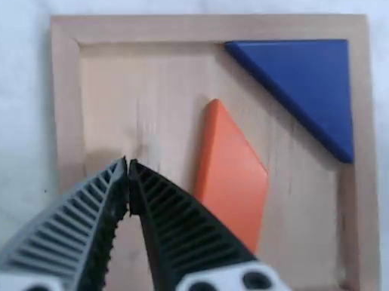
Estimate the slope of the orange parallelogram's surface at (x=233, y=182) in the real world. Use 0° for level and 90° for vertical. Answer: 2°.
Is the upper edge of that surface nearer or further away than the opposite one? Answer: Nearer.
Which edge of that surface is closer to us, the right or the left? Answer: Left.
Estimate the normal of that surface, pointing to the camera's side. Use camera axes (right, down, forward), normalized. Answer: x=0.29, y=0.09, z=-0.95
